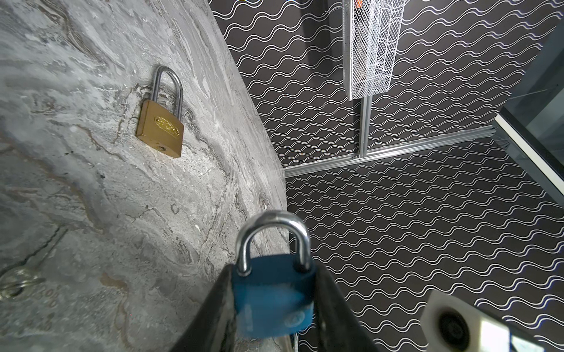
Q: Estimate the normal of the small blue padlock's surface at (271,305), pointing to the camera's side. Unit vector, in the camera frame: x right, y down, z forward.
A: (0.13, 0.39, -0.91)
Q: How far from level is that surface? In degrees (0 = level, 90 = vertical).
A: 76°
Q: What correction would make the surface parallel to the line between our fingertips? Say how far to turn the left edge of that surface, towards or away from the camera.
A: Turn it away from the camera by 5°
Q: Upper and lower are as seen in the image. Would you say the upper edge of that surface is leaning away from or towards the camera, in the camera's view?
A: Towards the camera
